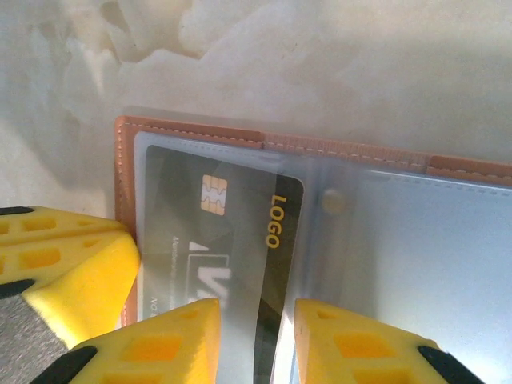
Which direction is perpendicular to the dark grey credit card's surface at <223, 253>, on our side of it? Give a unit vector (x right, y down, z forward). (-0.44, 0.20, -0.88)
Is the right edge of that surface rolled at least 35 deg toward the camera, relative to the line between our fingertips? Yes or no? No
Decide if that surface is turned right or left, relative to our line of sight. Left
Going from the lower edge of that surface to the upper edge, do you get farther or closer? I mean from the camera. Closer
